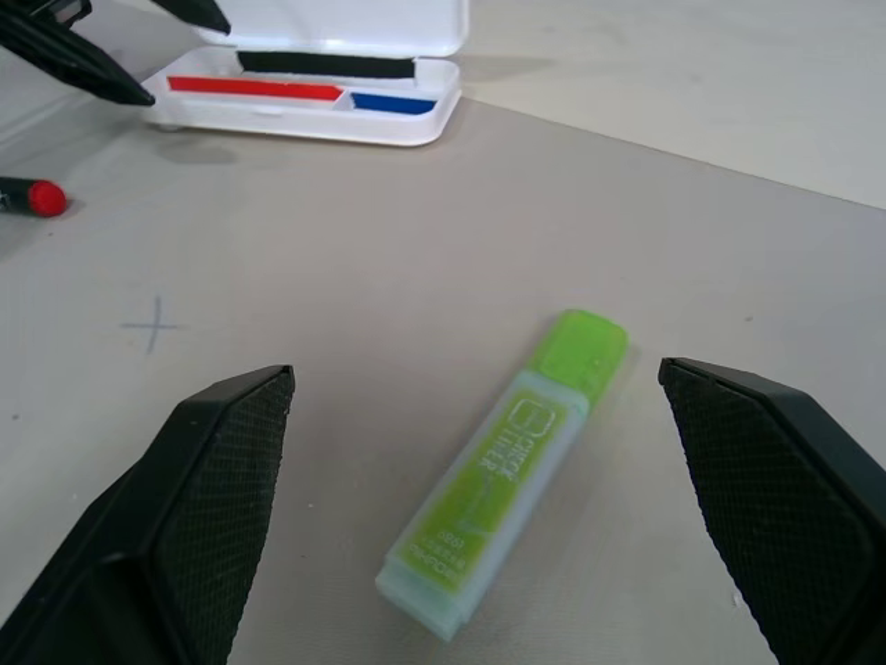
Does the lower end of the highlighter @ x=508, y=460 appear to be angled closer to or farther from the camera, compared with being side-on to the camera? Closer to the camera.
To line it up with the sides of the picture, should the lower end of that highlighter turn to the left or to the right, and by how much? Turn it 32° to the right.
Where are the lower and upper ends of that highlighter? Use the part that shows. x=410, y=616 and x=600, y=314
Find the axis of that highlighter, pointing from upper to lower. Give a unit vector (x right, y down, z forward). (-0.54, 0.62, -0.57)
